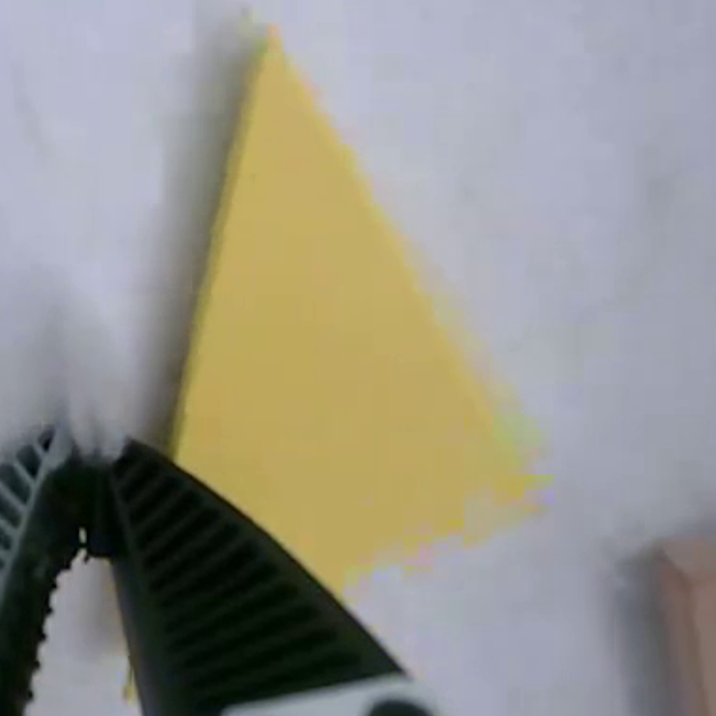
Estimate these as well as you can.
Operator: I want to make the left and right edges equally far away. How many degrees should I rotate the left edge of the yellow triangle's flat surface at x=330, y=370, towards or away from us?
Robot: Turn it away from us by 13 degrees.
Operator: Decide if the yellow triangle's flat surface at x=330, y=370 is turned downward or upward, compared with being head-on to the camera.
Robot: Downward.
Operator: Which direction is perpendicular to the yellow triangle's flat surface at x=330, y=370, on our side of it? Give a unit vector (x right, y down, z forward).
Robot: [0.22, 0.48, -0.85]
